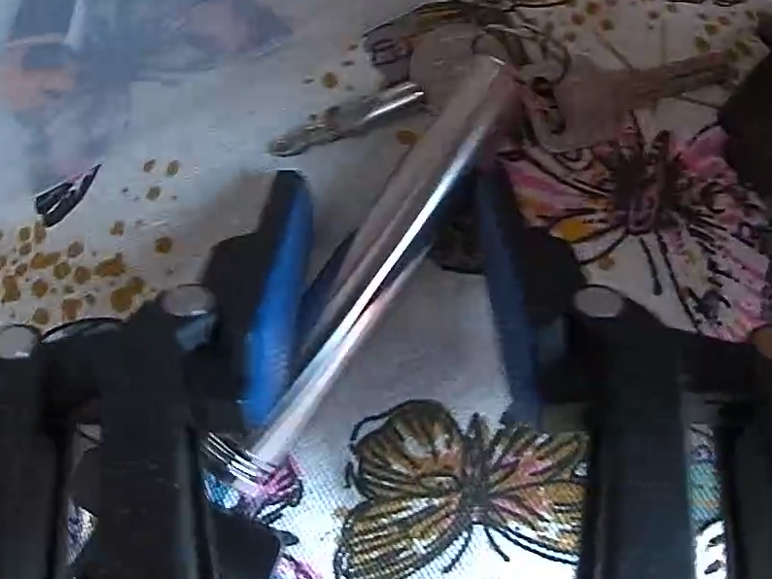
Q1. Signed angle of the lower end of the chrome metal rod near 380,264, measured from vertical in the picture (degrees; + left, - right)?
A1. 30

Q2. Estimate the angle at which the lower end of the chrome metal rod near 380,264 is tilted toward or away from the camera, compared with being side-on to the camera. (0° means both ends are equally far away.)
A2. 7 degrees toward

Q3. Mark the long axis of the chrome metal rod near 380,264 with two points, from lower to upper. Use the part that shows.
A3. 257,462 and 495,57

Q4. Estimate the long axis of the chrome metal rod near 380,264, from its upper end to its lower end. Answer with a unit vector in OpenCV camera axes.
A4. (-0.49, 0.87, -0.07)

